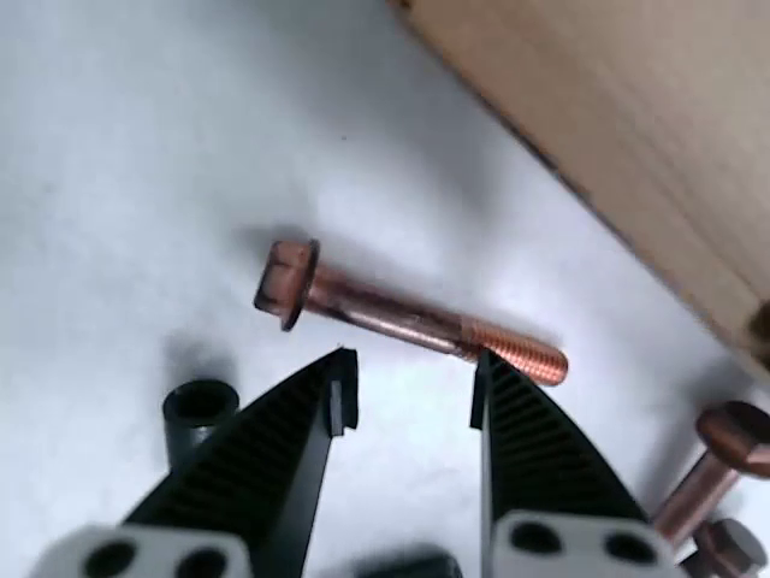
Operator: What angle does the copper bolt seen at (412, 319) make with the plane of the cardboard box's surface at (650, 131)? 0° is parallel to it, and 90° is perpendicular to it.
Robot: 3 degrees
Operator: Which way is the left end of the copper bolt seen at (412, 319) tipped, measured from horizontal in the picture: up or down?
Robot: Up
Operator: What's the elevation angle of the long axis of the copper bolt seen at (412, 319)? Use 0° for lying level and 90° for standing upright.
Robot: 4 degrees
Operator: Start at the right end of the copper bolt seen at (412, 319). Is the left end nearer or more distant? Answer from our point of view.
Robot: Nearer
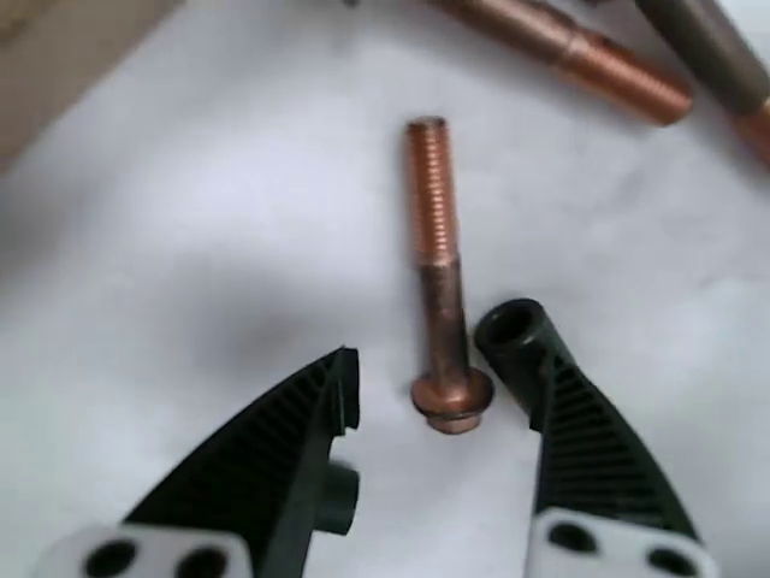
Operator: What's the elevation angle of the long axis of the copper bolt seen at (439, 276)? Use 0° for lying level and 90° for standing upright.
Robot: 5 degrees
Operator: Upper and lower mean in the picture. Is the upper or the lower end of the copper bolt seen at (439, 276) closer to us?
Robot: The upper end
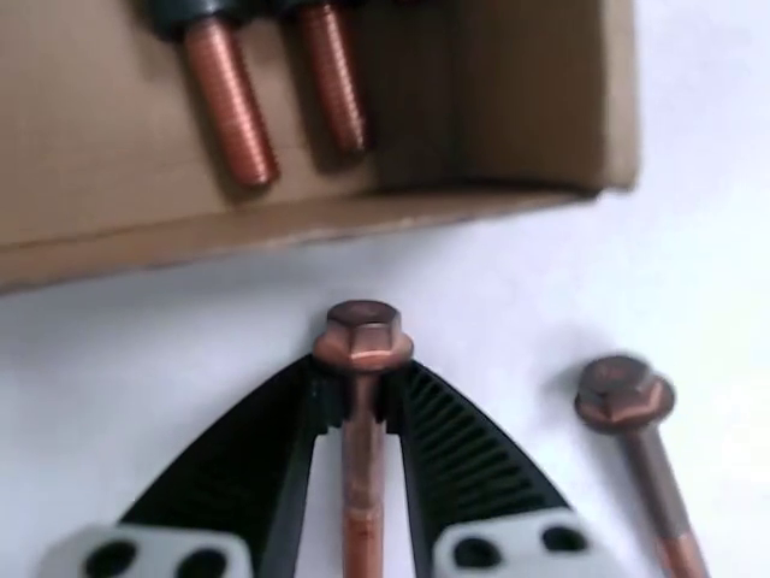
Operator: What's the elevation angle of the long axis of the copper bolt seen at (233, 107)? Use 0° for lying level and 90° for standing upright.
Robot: 4 degrees
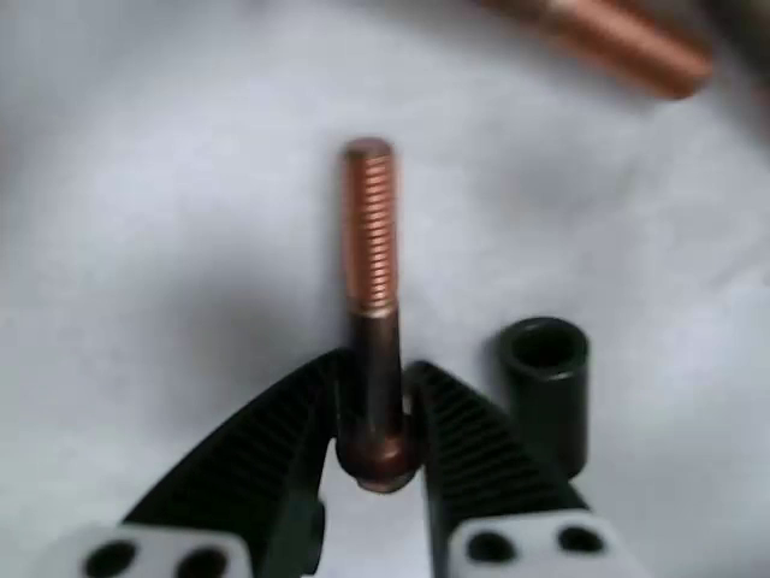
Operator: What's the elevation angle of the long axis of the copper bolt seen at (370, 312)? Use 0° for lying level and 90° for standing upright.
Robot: 6 degrees
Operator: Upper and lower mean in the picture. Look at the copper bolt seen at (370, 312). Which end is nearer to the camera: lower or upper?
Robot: The upper end
